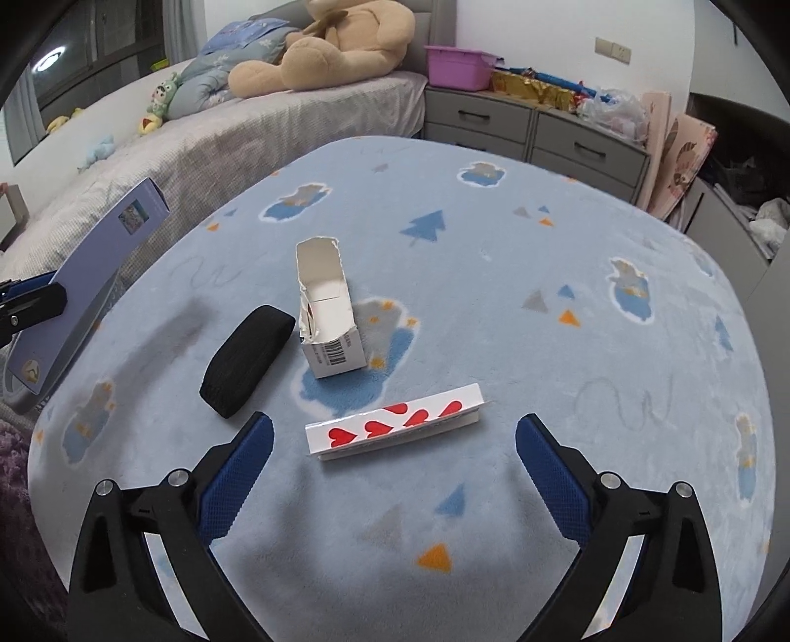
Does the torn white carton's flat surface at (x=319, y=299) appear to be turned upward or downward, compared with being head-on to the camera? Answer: Up.
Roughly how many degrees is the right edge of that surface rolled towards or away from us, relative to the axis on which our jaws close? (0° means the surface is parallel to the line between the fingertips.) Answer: Towards by 2°.
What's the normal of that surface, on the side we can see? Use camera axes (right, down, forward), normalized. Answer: (-0.03, -0.62, -0.78)
